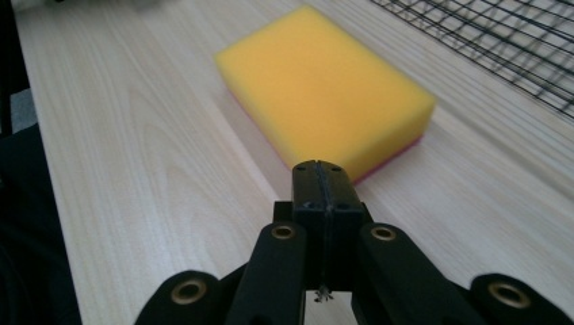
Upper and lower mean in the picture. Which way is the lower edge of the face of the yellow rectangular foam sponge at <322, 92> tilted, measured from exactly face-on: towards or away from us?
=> towards
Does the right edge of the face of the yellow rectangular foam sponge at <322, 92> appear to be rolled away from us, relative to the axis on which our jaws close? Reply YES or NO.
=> NO
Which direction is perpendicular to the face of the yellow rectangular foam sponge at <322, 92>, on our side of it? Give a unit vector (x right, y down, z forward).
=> (-0.18, -0.47, -0.86)
